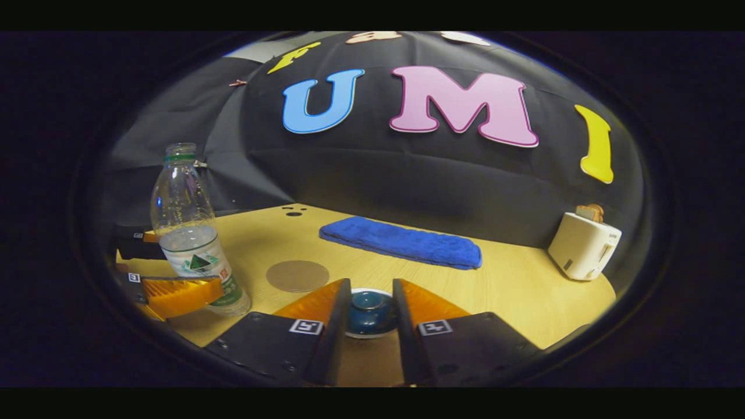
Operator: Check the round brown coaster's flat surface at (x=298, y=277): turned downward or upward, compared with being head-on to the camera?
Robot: Up.
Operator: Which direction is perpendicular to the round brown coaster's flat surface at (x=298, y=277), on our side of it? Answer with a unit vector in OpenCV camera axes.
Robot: (0.07, -0.97, -0.24)
